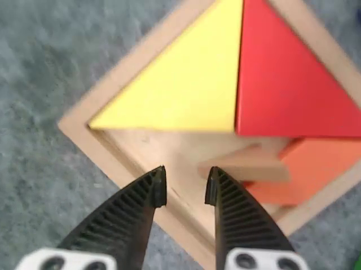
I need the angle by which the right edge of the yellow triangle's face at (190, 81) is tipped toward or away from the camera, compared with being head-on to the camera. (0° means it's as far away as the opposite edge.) 2 degrees toward.
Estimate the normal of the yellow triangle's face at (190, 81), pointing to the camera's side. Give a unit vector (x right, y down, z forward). (-0.07, 0.17, -0.98)
